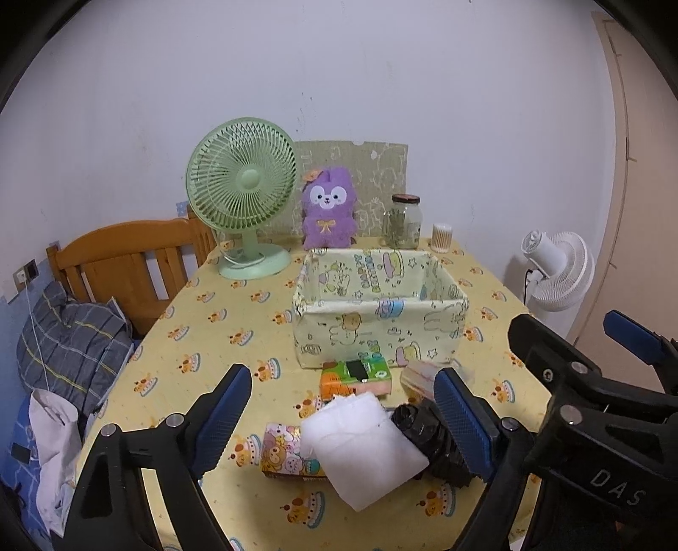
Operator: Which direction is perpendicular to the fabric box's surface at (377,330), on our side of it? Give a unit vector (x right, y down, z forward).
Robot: x=0.03, y=0.46, z=-0.89
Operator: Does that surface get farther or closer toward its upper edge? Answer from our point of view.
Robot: Closer
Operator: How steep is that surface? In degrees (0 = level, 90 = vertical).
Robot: 89 deg
